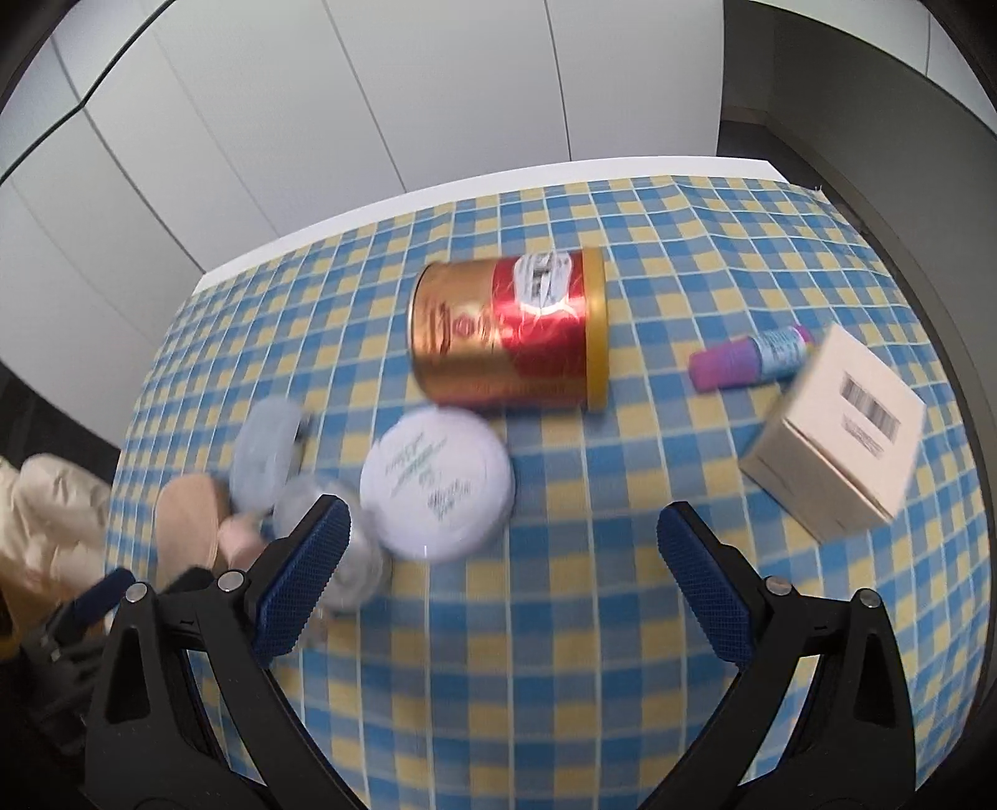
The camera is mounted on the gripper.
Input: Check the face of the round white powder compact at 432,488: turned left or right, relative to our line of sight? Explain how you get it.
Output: Normal (right, down, forward): [-0.22, -0.43, -0.88]
Result: left
